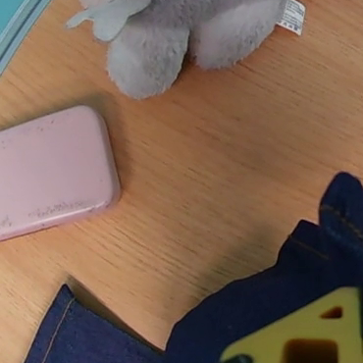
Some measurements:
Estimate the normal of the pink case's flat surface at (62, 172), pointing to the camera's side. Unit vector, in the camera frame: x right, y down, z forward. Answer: (-0.08, -0.15, -0.99)
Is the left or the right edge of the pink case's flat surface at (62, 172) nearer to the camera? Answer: Right
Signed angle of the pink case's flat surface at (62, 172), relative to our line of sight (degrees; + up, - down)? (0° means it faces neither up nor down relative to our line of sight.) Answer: 10
